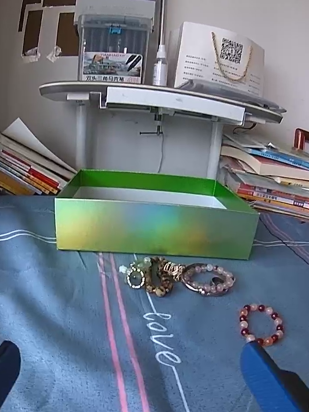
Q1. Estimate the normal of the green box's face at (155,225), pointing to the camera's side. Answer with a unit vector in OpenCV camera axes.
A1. [0.09, 0.31, -0.95]

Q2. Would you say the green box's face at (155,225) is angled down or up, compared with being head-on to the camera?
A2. down

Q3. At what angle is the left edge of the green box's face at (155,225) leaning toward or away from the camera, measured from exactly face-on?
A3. 6 degrees toward the camera

